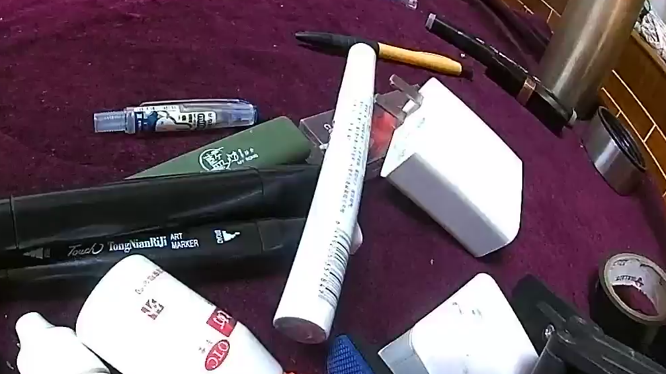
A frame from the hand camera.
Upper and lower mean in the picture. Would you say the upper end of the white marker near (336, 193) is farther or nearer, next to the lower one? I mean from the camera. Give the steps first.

Ends: upper (362, 42); lower (295, 340)
Axis, lower to upper (right, down, forward): (0.17, -0.69, 0.70)
Result: farther

